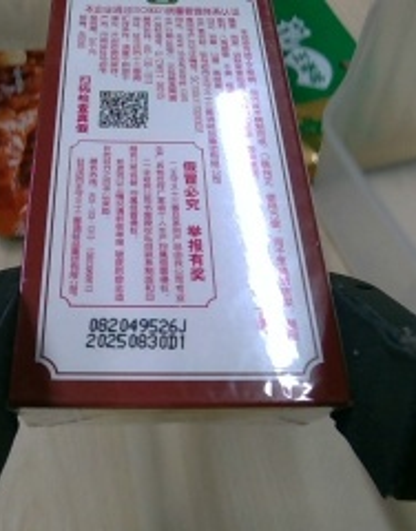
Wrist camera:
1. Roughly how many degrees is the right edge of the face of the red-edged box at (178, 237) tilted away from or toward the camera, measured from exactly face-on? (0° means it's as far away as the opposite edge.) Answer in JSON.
{"direction": "away", "degrees": 6}
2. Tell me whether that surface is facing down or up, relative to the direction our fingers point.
up
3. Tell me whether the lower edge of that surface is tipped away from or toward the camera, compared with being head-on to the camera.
toward
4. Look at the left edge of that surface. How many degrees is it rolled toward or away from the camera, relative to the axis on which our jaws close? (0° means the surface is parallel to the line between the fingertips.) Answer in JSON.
{"direction": "away", "degrees": 1}
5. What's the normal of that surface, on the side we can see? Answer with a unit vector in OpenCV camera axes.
x=0.15, y=-0.42, z=-0.90
